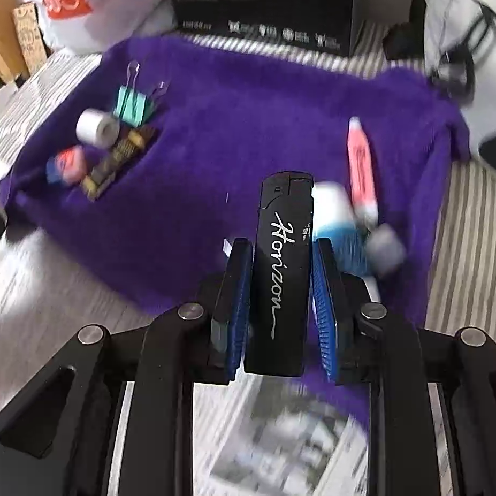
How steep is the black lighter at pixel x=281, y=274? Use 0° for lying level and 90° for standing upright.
7 deg
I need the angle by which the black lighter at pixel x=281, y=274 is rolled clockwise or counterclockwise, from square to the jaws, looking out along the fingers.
Clockwise by 6 deg
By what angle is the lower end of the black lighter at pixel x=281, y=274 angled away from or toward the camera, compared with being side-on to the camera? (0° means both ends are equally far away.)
Toward by 10 deg
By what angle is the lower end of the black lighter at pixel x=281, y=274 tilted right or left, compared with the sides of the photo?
Left by 4 deg
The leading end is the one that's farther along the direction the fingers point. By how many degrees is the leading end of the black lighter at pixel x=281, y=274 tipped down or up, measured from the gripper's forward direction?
Up by 47 deg
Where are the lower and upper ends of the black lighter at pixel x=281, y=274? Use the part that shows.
x=273, y=375 and x=288, y=171
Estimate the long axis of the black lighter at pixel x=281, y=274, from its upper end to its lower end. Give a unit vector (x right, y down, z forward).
x=-0.11, y=0.97, z=-0.22
